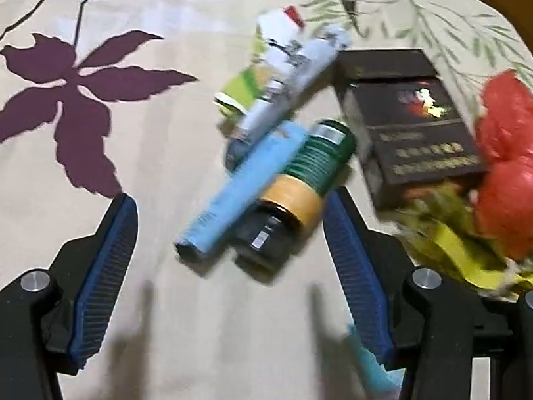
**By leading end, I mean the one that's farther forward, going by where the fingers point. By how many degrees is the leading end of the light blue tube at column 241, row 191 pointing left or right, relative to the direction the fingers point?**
Right by 38°.

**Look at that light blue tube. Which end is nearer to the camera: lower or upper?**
The lower end.

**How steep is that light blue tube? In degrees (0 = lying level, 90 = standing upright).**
5°.

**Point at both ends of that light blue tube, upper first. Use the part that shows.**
column 298, row 123 and column 183, row 258

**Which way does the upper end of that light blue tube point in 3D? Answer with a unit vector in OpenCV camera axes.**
(0.52, -0.66, 0.54)

